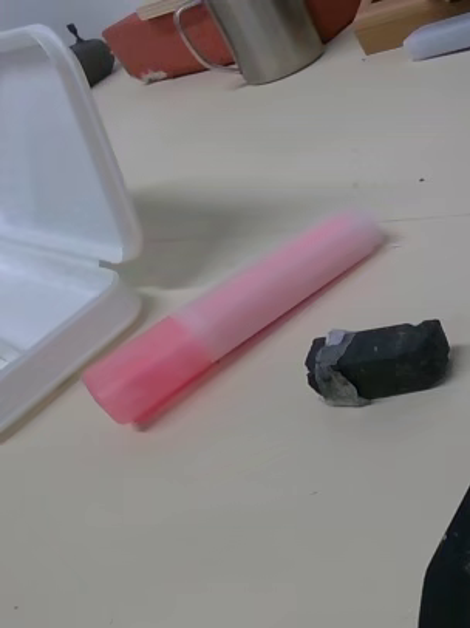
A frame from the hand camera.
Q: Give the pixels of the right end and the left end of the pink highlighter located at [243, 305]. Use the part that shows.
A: [372, 217] and [100, 405]
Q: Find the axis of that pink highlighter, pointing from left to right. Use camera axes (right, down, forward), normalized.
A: (0.79, -0.59, 0.17)
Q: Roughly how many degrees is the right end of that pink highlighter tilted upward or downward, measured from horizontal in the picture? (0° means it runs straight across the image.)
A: 35 degrees upward
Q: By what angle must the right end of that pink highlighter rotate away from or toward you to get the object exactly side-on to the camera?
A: turn it 11 degrees toward me
